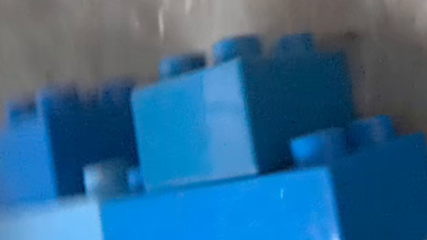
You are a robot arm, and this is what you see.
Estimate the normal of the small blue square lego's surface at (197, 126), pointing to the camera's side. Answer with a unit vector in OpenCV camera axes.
[-0.73, 0.07, -0.68]

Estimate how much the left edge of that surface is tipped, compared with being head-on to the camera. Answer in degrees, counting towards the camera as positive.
-48

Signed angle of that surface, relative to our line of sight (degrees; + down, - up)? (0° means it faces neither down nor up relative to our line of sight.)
7

